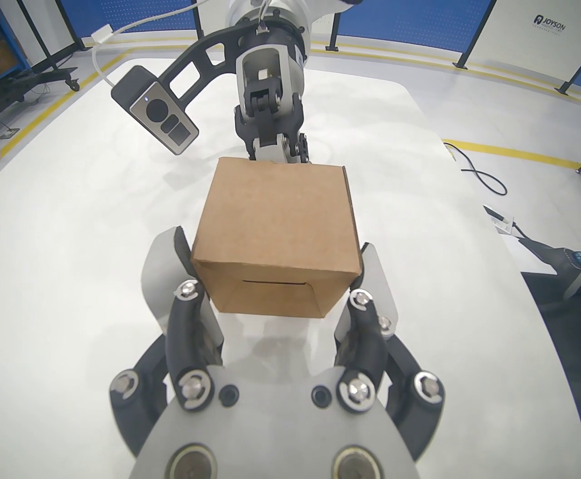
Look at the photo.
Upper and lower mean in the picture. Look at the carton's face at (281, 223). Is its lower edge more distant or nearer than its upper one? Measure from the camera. nearer
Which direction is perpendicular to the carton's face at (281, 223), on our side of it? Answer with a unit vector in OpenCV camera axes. x=0.08, y=-0.53, z=-0.84
